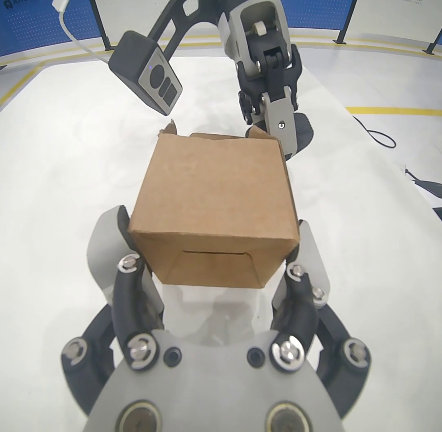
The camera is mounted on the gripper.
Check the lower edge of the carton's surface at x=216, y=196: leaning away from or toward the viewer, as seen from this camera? toward the viewer
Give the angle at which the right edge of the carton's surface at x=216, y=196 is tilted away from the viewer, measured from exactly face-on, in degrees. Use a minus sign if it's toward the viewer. 2
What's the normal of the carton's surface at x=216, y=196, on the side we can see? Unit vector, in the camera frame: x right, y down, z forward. x=0.05, y=-0.56, z=-0.83
